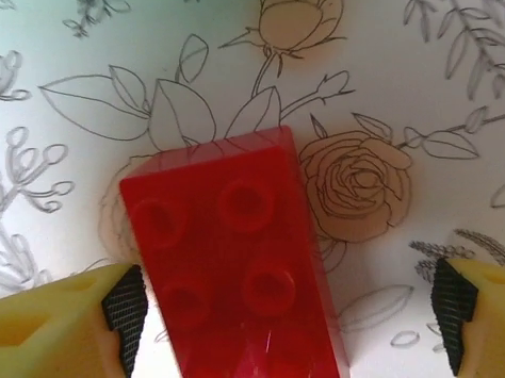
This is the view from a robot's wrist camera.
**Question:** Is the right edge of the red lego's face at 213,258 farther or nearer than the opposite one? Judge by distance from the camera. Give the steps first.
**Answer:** Normal (right, down, forward): x=-0.10, y=0.32, z=-0.94
Result: nearer

